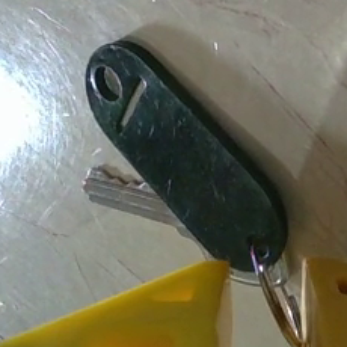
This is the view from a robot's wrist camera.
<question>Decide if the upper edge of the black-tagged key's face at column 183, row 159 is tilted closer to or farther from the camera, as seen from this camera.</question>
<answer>Closer.</answer>
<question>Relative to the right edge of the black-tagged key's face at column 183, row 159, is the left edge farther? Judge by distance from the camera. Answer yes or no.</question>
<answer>Yes.</answer>
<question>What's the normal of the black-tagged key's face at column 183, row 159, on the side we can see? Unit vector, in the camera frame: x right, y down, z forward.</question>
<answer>x=-0.65, y=0.43, z=-0.62</answer>
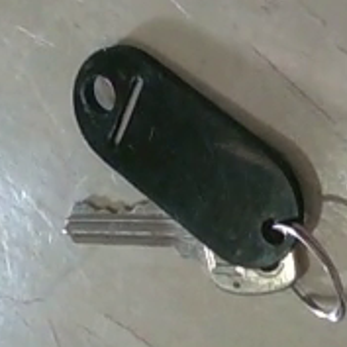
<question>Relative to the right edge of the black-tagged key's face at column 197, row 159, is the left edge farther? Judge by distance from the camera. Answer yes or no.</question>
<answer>Yes.</answer>
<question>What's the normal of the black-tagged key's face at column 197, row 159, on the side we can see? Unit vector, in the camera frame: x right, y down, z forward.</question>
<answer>x=-0.59, y=0.27, z=-0.76</answer>
